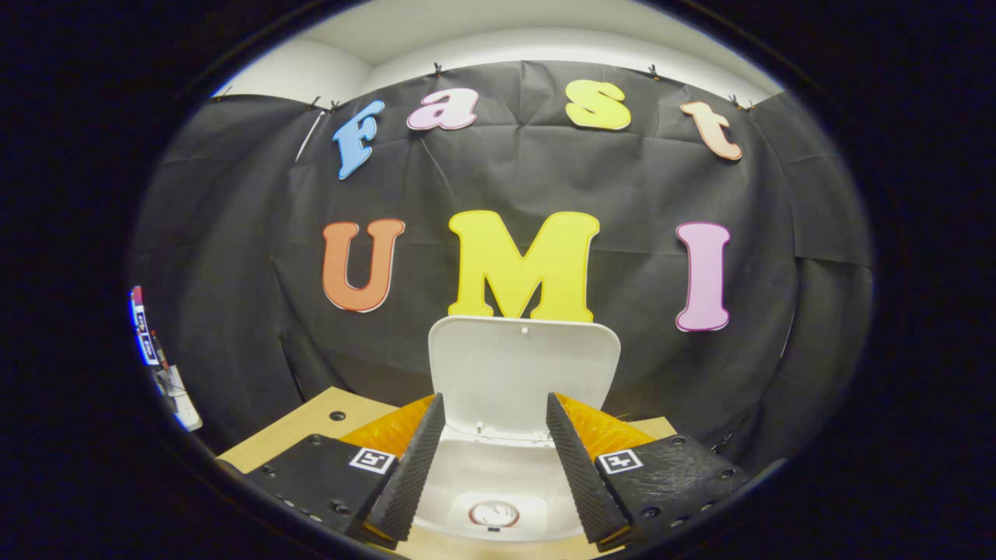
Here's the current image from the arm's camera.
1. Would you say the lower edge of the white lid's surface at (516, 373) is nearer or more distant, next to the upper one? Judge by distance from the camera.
more distant
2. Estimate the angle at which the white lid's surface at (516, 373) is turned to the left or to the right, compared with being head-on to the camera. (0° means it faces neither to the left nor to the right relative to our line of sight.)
left by 6°
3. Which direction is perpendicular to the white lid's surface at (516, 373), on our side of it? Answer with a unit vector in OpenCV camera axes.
x=-0.15, y=0.20, z=-0.97
